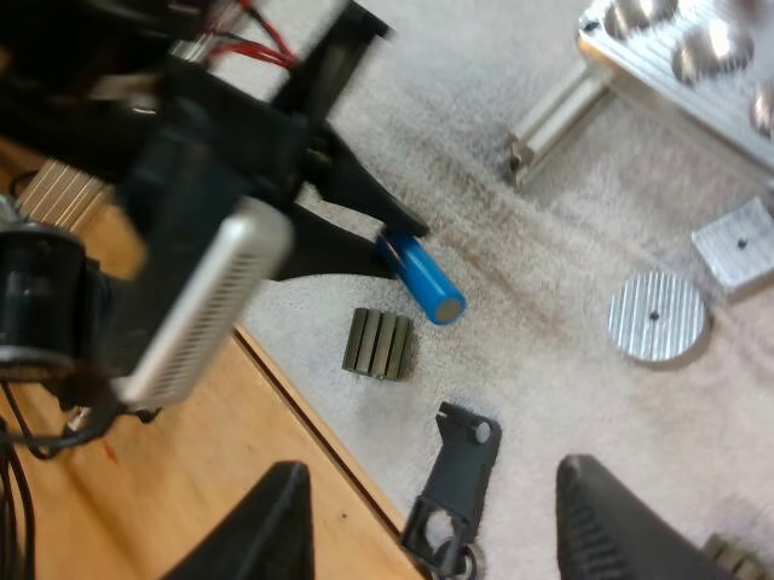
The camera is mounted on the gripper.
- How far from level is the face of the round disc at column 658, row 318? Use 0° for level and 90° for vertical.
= 2°.
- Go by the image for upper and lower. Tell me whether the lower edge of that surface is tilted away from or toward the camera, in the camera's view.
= Toward.
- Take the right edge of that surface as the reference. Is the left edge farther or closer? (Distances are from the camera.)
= Farther.
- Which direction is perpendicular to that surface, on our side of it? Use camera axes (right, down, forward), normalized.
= [-0.48, -0.31, -0.82]
